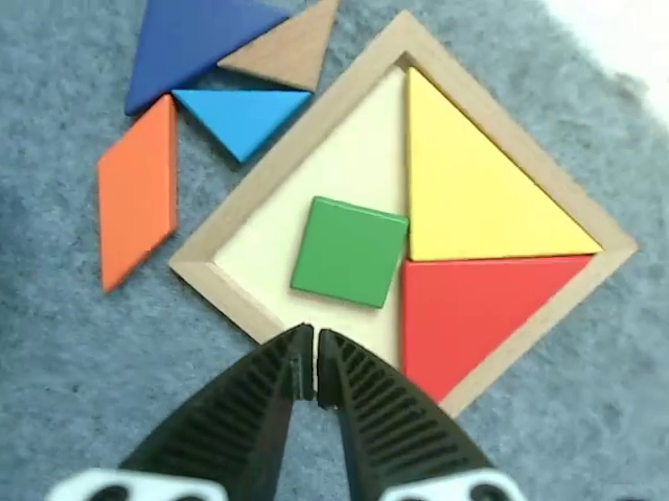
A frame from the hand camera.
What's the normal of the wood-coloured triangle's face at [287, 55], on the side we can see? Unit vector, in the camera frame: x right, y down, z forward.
(-0.01, 0.17, -0.99)
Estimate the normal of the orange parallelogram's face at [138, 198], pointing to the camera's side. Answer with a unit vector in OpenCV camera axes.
(-0.02, 0.15, -0.99)
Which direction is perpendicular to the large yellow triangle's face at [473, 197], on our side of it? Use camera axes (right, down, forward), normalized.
(-0.03, 0.14, -0.99)
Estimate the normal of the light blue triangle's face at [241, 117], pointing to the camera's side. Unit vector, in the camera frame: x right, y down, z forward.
(0.03, 0.11, -0.99)
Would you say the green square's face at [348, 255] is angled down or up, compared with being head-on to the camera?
Down
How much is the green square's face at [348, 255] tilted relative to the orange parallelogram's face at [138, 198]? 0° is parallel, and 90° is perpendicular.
2°
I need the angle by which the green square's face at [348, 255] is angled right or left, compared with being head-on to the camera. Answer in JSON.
{"direction": "left", "degrees": 1}
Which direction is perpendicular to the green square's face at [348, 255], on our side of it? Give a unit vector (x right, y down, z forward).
(-0.05, 0.13, -0.99)
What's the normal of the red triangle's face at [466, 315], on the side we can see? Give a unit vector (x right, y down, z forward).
(-0.02, 0.18, -0.98)
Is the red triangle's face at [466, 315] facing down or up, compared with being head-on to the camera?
Down
